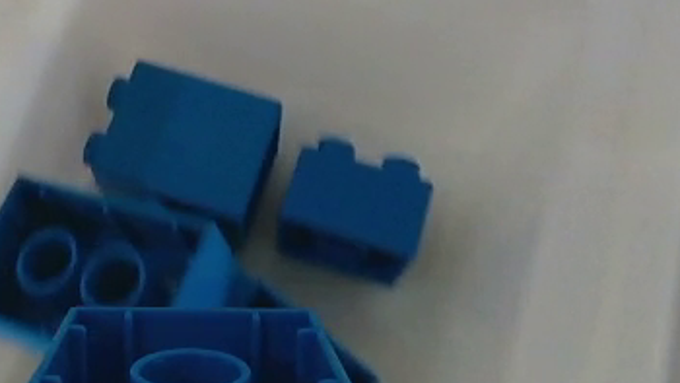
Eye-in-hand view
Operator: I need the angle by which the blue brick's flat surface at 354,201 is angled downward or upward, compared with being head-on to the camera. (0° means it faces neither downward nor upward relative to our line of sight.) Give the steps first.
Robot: Normal (right, down, forward): [0.12, -0.36, -0.93]
Result: up by 20°
